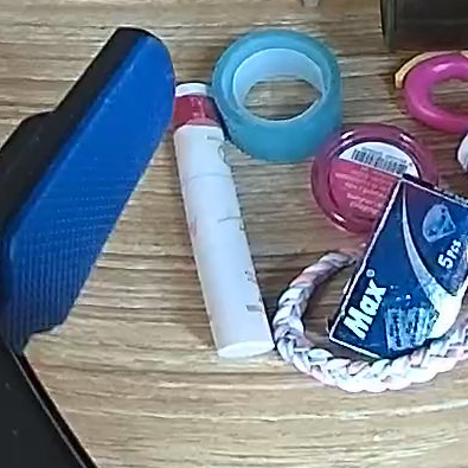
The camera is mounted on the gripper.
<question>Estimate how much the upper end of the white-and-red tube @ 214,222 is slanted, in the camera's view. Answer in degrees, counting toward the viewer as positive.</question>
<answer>-23</answer>
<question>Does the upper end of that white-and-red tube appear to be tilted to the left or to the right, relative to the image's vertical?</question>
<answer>left</answer>
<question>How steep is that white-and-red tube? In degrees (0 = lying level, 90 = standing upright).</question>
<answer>1 deg</answer>
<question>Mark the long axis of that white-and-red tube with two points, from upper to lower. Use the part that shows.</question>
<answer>188,83 and 249,358</answer>
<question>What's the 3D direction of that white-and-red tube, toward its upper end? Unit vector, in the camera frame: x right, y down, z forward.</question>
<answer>(-0.18, -0.91, 0.36)</answer>
